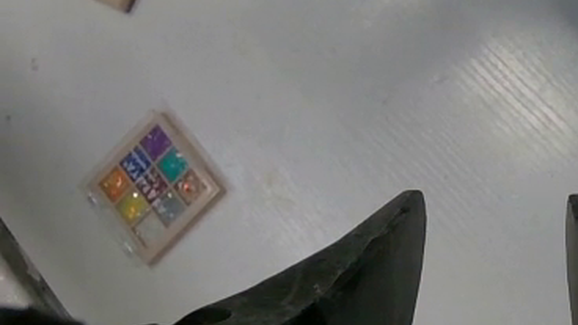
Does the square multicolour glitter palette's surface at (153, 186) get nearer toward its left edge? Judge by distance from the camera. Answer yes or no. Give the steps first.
Normal (right, down, forward): x=-0.51, y=-0.06, z=-0.86
Result: No.
